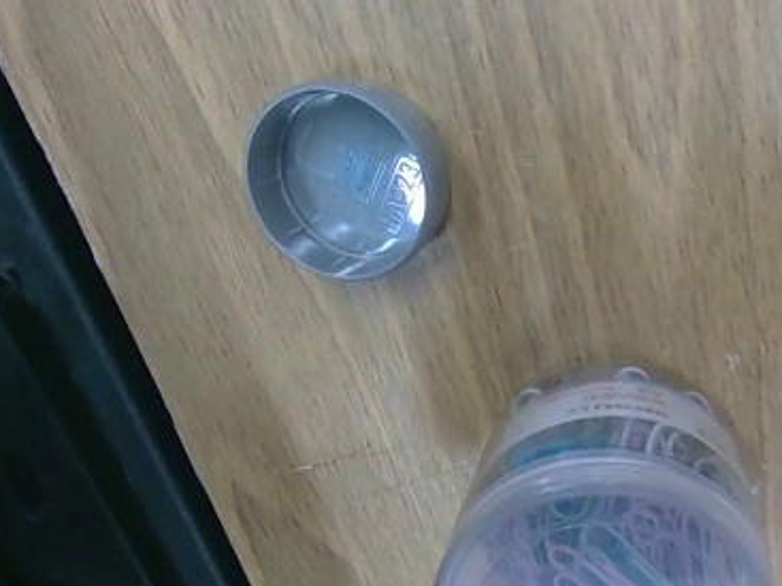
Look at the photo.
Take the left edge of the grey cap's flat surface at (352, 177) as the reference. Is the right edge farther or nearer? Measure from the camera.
nearer

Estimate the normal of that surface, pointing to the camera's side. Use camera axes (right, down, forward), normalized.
(-0.26, 0.20, -0.94)

